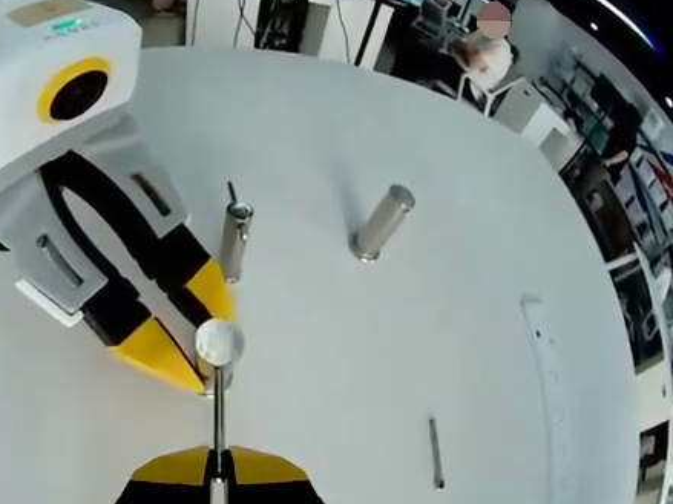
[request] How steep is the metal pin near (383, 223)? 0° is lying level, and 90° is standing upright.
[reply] 89°.
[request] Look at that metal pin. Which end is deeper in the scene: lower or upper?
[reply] The lower end.
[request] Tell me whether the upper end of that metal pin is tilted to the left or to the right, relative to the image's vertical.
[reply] To the right.
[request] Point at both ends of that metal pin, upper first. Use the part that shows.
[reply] (407, 189) and (357, 257)
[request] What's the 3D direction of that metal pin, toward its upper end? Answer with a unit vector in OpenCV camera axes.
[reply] x=0.39, y=-0.55, z=-0.74
